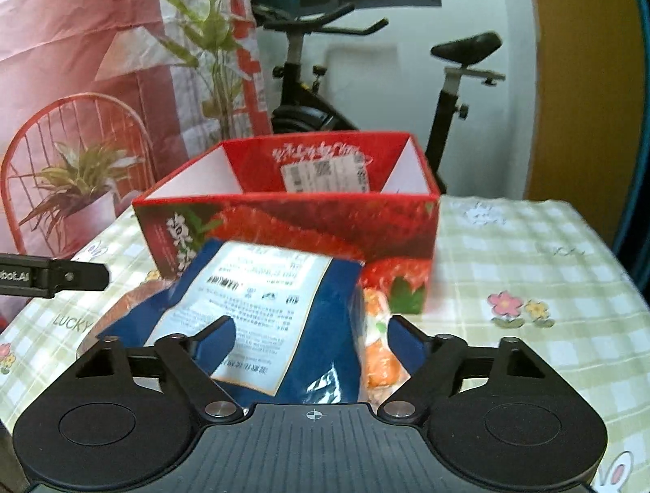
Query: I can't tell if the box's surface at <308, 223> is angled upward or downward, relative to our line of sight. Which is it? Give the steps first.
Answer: Normal (right, down, forward): x=-0.18, y=0.56, z=-0.81
Result: Down.
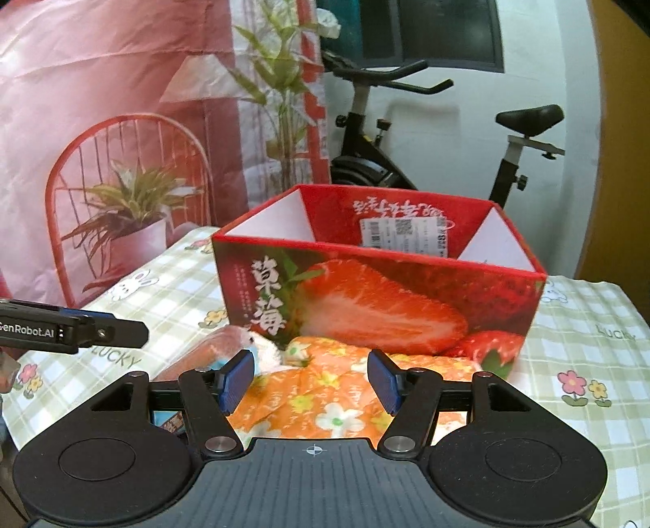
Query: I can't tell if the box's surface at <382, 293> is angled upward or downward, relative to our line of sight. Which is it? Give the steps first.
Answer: Normal (right, down, forward): x=-0.32, y=0.43, z=-0.85
Result: Down.
